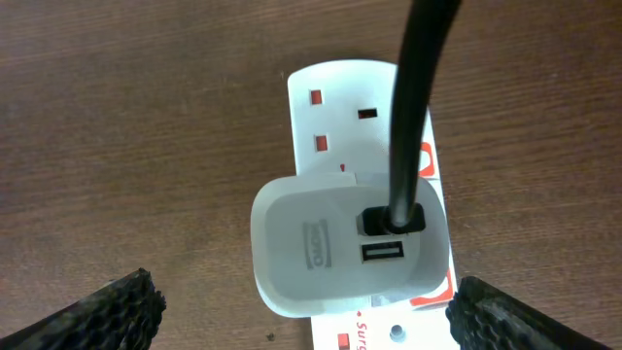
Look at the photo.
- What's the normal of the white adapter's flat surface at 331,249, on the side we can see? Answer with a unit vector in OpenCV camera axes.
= [-0.07, -0.18, -0.98]
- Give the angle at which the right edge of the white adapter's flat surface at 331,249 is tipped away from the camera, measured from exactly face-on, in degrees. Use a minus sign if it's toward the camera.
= 0
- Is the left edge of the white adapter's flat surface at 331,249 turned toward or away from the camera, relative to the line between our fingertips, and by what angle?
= 4 deg away.
